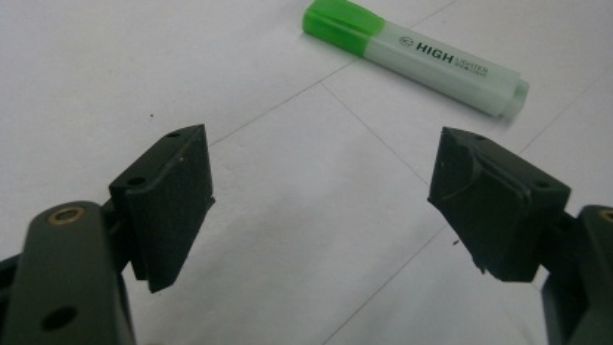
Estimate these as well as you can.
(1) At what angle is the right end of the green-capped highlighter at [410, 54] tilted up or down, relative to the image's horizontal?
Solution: 22° down
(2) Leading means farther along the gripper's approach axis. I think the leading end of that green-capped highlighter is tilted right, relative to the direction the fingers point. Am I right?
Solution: No
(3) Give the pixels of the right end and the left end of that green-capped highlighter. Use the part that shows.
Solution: [525, 102] and [305, 12]
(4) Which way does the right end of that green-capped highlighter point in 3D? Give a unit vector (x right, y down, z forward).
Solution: x=0.87, y=0.46, z=-0.20
